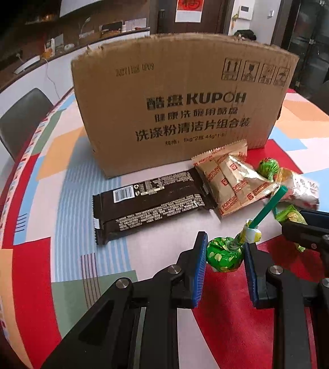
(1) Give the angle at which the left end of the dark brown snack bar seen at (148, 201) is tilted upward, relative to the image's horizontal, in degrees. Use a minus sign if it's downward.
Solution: -20
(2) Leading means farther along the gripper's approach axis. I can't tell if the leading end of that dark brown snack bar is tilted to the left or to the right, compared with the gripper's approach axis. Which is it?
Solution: right
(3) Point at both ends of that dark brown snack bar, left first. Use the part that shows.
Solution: (89, 223) and (208, 181)
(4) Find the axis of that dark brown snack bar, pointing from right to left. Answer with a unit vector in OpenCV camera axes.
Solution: [-0.95, 0.30, -0.10]
